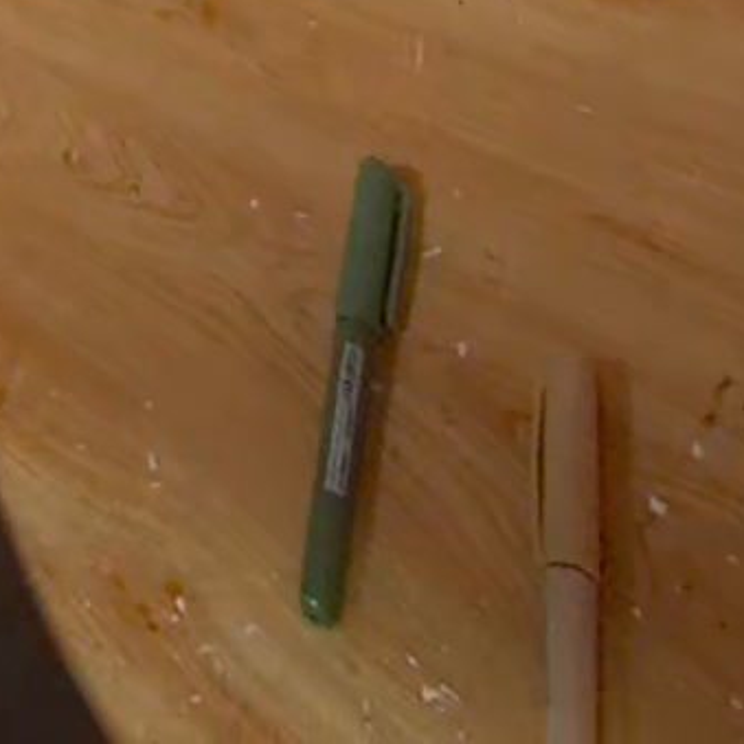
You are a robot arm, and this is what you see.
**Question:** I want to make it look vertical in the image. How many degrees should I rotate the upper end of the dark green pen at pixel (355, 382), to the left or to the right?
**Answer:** Turn it left by 10°

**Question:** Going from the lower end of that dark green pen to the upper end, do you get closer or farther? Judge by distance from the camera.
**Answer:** Farther

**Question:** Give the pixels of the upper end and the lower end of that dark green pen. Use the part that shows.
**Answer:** (392, 164) and (313, 623)

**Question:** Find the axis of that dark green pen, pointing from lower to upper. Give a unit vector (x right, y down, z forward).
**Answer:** x=0.25, y=-0.83, z=0.50

